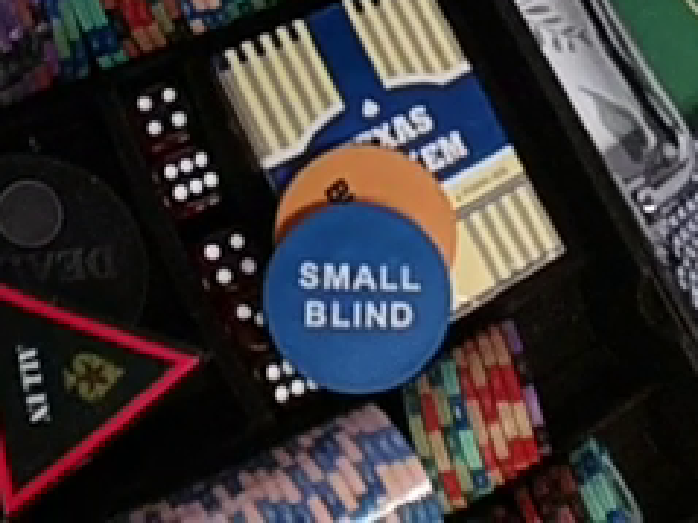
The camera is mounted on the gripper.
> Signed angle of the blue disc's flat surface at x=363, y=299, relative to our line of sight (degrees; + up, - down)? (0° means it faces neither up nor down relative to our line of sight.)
1
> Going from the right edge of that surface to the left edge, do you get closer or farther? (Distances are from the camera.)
Closer.
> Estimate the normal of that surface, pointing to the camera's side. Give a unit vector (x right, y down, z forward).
[0.30, -0.05, -0.95]
